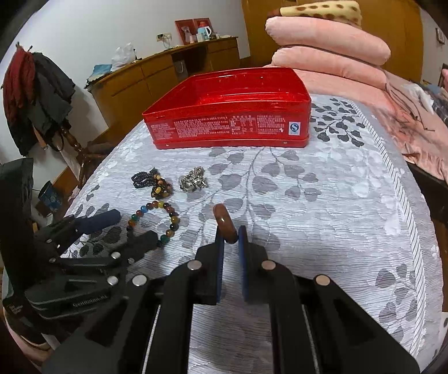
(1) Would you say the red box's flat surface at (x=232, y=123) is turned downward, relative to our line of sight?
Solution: Yes
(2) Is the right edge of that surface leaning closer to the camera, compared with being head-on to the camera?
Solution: Yes
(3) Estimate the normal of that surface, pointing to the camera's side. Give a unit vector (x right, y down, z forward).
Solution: [-0.21, 0.74, -0.63]
